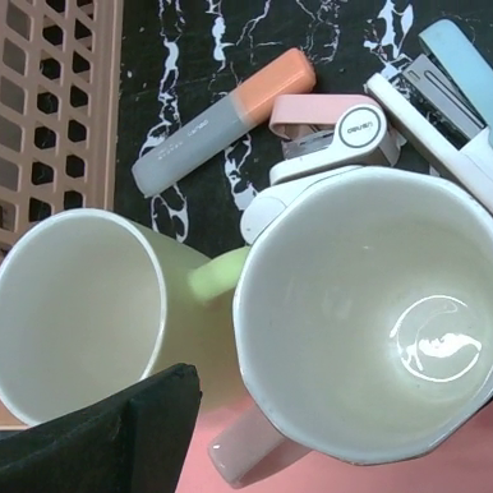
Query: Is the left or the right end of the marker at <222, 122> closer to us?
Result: right
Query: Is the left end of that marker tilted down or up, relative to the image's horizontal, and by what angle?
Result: 37° down
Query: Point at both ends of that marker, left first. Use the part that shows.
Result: <136, 186> and <307, 59>
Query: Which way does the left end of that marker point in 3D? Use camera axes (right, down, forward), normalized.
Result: [-0.77, 0.52, 0.37]
